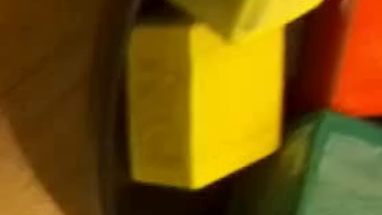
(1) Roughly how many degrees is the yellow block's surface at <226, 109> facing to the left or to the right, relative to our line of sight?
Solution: 50° right
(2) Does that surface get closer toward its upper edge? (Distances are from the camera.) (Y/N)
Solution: Y
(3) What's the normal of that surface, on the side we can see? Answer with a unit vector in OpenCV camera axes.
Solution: [0.74, 0.20, -0.65]
